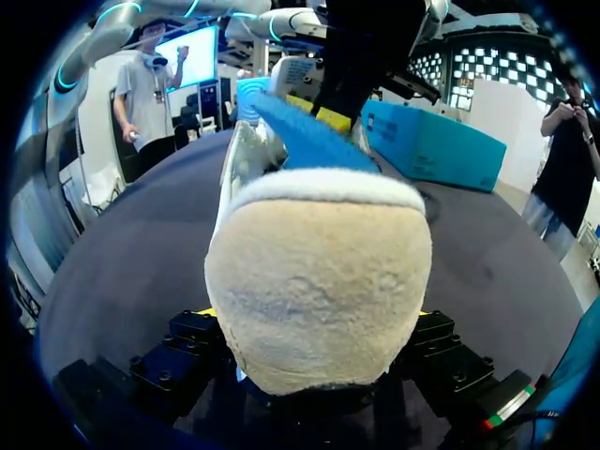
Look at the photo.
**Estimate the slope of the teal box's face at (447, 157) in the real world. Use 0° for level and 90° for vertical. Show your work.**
Normal (right, down, forward): x=-0.01, y=0.62, z=-0.78
Up: x=-0.01, y=-0.80, z=-0.60
Result: 89 degrees.

